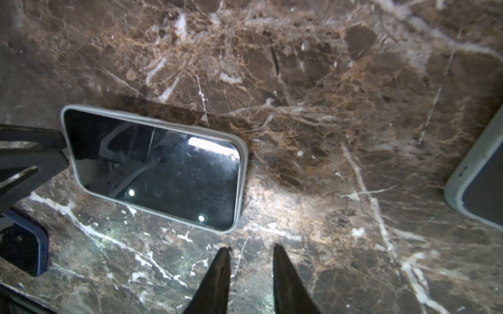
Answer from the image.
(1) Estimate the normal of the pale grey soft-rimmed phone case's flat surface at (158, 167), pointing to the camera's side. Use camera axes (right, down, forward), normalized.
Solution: [-0.19, 0.29, -0.94]
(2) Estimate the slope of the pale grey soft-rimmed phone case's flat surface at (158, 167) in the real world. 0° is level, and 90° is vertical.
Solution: 3 degrees
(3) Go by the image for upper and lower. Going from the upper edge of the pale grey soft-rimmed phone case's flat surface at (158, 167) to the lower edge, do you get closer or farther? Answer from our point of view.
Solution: farther
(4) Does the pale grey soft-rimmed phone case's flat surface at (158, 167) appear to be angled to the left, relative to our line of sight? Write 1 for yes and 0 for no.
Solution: 1
